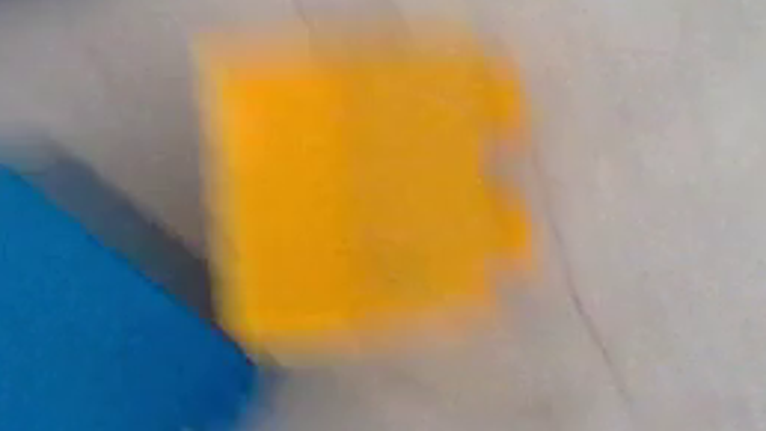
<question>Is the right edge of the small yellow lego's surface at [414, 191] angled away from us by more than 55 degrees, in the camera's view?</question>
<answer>no</answer>
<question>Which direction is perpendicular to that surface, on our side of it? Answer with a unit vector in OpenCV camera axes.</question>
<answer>(0.69, -0.01, -0.72)</answer>
